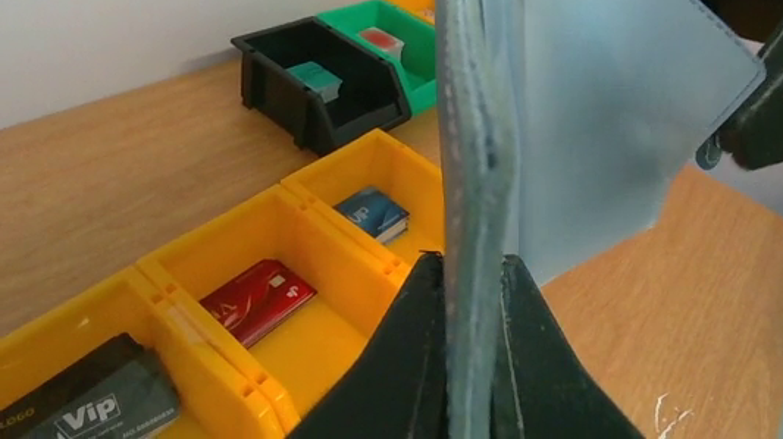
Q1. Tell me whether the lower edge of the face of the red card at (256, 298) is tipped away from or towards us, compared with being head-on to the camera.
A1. towards

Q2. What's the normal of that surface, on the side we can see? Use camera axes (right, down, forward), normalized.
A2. (0.16, -0.68, -0.71)

